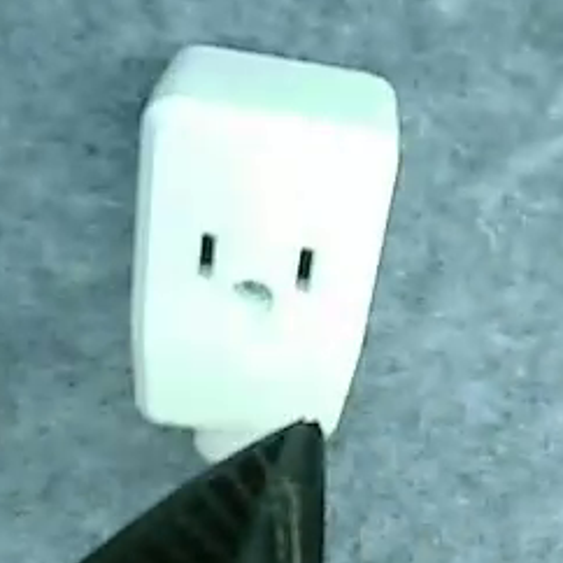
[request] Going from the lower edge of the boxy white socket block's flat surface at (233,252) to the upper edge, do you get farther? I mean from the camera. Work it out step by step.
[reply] Normal (right, down, forward): (-0.12, 0.55, -0.83)
Result: No.
